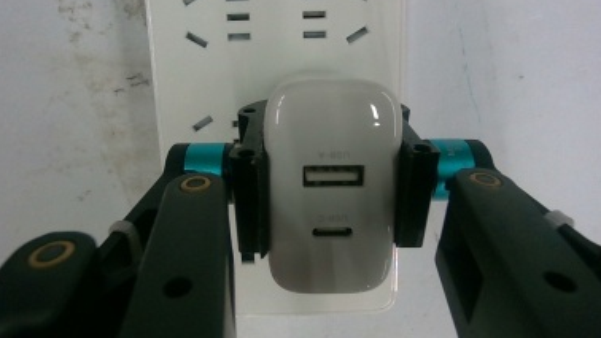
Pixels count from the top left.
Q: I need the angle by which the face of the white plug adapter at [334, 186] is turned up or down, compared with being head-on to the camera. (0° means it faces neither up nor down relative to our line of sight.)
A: 19° down.
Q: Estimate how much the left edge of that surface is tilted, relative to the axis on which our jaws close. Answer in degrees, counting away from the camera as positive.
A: 1
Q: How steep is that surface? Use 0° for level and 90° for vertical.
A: 2°.
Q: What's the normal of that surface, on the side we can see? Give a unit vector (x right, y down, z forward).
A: (0.01, 0.28, -0.96)
